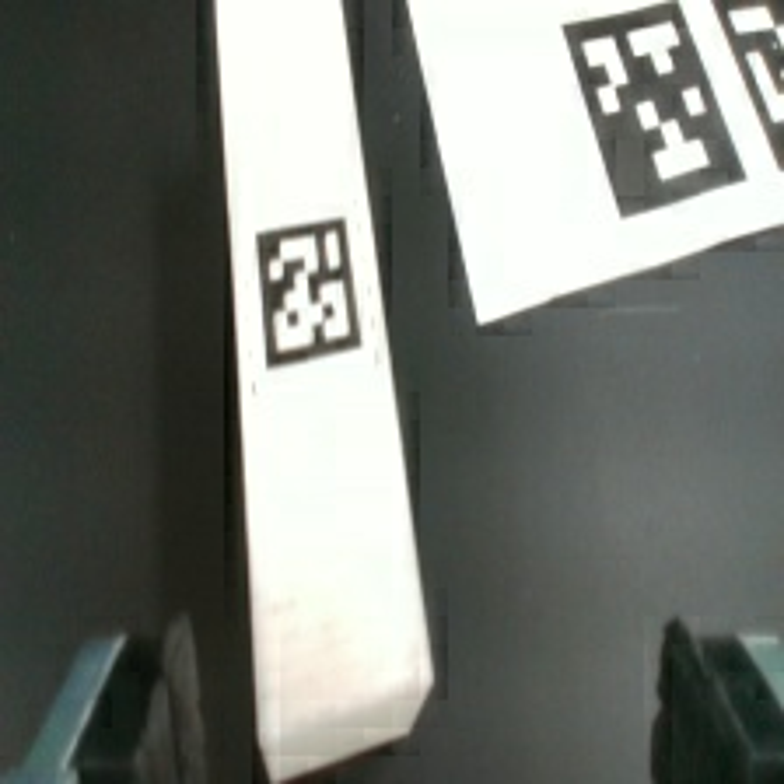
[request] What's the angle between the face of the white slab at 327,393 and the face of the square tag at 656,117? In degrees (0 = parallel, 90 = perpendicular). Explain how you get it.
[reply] Normal (right, down, forward): [0.10, -0.47, -0.88]
Other normal: [0.10, -0.47, -0.88]
Result: 0 deg
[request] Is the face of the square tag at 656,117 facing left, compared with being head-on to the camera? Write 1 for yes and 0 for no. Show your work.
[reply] Normal (right, down, forward): [0.10, -0.47, -0.88]
Result: 0
